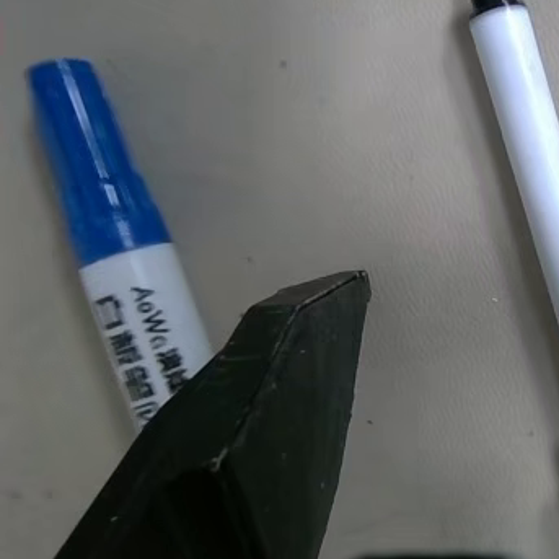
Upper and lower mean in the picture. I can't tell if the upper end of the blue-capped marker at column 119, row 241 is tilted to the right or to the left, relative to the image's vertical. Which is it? to the left
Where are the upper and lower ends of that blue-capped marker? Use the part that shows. column 53, row 60 and column 181, row 410
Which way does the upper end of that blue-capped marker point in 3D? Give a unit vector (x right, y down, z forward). [-0.35, -0.94, 0.06]
